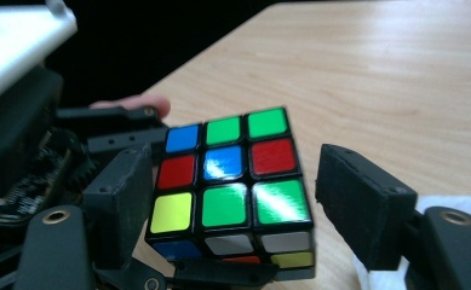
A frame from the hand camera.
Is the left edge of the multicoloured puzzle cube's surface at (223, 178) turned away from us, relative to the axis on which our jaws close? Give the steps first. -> Normal (right, down, forward): (-0.17, -0.72, -0.68)
Line between the fingertips: (1.00, 0.01, 0.09)
Result: Yes.
